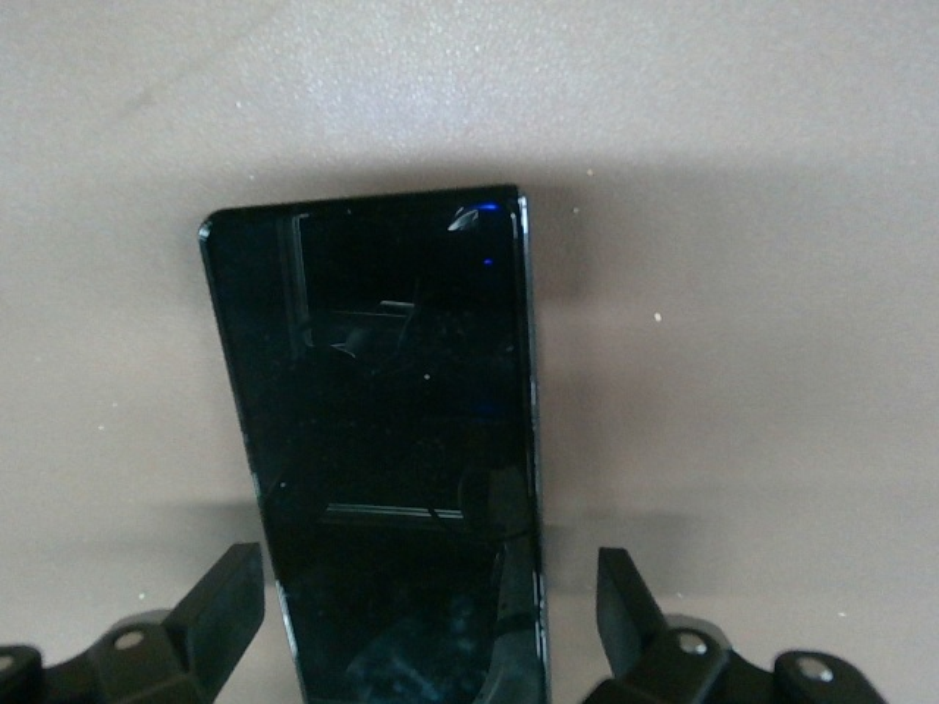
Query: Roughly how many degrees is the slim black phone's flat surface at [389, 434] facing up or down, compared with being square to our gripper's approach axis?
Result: down by 12 deg
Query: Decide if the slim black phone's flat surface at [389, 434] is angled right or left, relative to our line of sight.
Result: left
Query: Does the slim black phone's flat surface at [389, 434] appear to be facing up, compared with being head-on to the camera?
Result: no
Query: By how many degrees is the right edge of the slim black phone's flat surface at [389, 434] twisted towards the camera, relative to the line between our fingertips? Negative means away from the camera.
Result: 4
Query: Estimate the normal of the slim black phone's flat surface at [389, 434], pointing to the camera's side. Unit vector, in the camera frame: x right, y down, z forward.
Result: x=-0.07, y=0.31, z=-0.95
